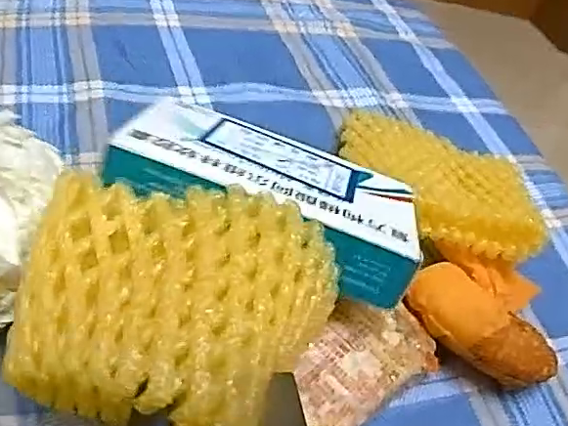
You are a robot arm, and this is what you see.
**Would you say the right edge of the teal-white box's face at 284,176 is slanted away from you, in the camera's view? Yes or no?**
Yes.

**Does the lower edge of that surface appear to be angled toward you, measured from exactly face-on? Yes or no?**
Yes.

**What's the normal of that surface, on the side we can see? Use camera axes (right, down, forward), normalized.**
[0.36, -0.76, -0.54]

